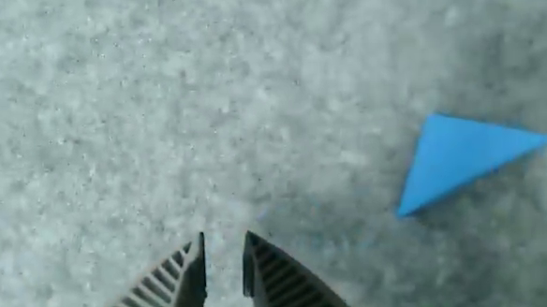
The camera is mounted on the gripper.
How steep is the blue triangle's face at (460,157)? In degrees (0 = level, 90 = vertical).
1 deg
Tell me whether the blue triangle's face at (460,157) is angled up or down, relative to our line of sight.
up
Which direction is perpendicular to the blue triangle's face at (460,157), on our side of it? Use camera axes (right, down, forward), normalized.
x=-0.17, y=-0.17, z=-0.97
